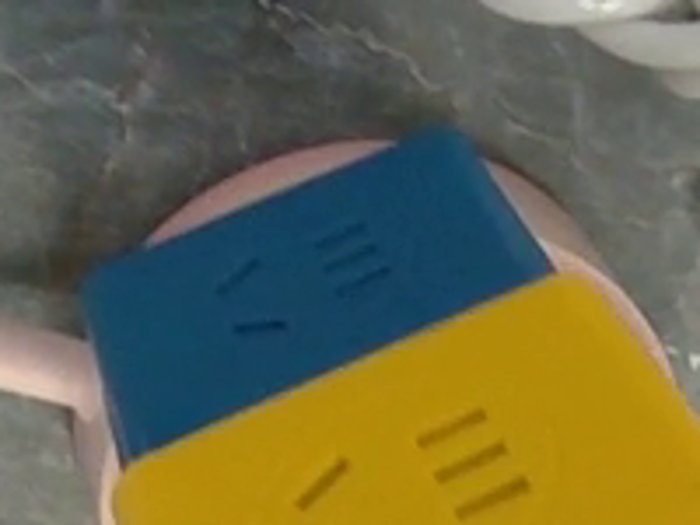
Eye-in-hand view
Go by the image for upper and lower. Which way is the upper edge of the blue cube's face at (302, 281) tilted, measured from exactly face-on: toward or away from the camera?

away from the camera

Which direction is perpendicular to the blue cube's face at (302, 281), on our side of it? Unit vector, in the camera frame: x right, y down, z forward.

[-0.29, -0.80, -0.53]

